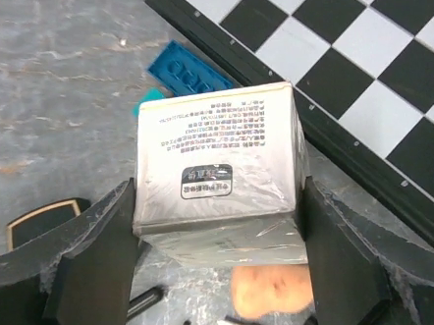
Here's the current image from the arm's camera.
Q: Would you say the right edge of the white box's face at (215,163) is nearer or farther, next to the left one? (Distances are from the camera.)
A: nearer
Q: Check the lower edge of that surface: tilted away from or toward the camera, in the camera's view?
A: toward
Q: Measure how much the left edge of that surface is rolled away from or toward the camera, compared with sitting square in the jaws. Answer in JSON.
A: {"direction": "away", "degrees": 11}
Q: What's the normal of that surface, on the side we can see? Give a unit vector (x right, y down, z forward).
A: x=-0.21, y=-0.34, z=-0.92
